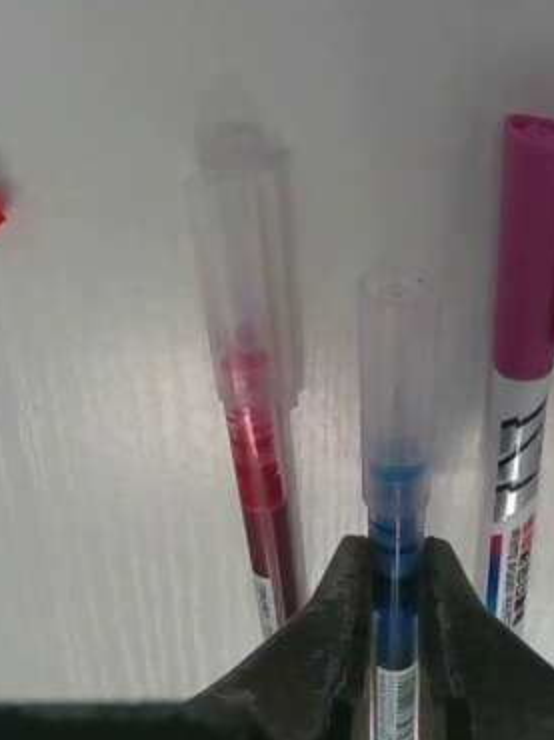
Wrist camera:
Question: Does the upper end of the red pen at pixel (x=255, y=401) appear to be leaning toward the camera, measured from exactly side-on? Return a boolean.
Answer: True

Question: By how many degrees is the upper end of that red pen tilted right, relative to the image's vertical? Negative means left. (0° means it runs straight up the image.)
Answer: -6

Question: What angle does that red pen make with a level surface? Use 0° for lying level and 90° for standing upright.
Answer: 6°.

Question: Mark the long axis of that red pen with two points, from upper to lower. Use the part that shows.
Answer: (x=228, y=157) and (x=281, y=632)

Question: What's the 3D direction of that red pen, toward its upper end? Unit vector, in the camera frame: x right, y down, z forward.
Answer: [-0.08, -0.92, -0.37]

